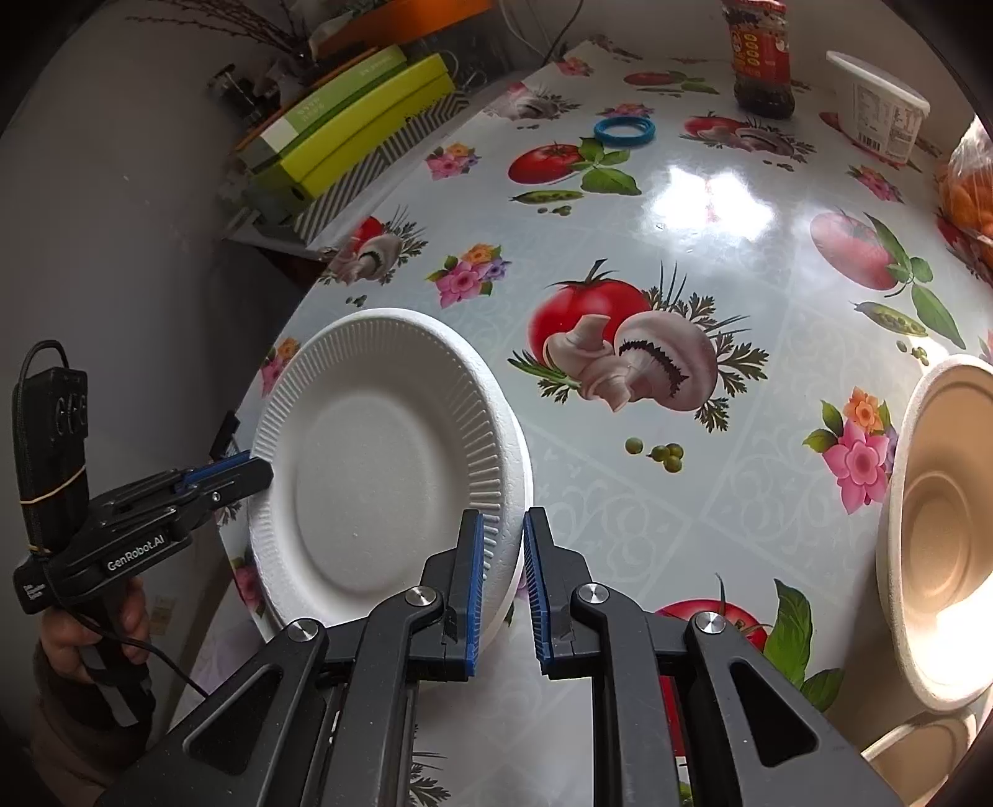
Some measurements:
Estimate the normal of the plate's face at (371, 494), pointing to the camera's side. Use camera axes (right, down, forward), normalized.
x=-0.41, y=-0.25, z=-0.88
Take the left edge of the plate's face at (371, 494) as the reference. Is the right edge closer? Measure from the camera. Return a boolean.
True
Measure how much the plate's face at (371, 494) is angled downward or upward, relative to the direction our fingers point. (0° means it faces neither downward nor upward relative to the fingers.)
Upward by 28 deg.
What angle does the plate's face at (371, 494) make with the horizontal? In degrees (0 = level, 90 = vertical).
11 deg.
